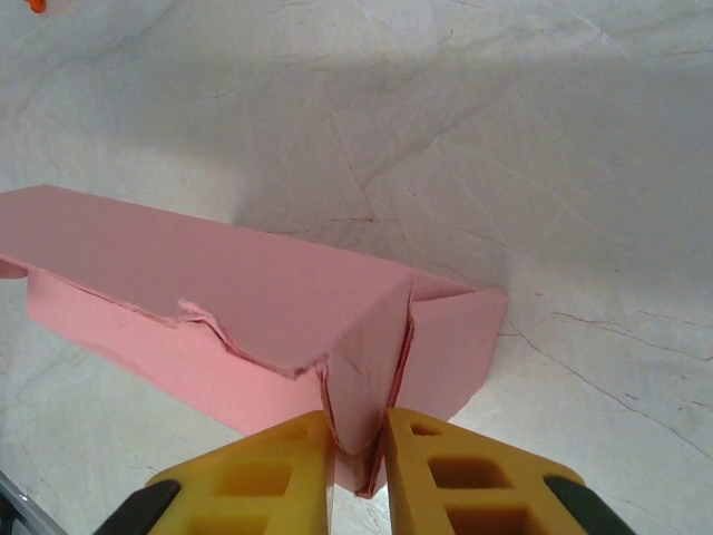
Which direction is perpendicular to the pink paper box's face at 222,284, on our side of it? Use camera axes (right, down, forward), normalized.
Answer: (-0.06, -0.88, -0.46)
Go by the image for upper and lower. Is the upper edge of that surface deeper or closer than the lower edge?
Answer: deeper
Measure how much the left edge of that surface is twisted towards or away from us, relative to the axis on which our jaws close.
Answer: away from us by 3°
